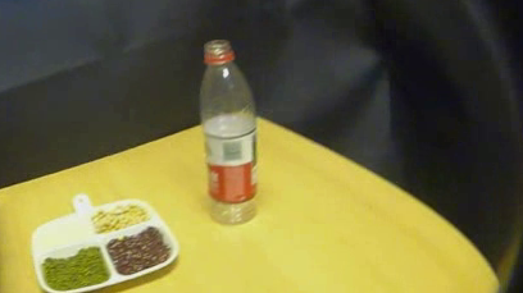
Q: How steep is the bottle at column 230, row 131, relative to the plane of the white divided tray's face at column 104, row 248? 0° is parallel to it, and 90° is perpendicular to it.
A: 82°
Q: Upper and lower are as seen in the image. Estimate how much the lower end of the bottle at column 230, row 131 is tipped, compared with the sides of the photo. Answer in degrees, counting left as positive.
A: -5
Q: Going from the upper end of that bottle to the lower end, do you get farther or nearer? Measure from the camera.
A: Farther
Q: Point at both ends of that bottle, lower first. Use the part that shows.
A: column 231, row 223 and column 215, row 40
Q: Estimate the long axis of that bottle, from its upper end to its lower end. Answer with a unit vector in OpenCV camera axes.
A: x=0.03, y=0.94, z=0.33
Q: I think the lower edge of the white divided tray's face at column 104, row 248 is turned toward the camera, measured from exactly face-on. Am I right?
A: Yes
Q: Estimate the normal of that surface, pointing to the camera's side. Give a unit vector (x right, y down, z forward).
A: x=-0.02, y=-0.89, z=-0.46
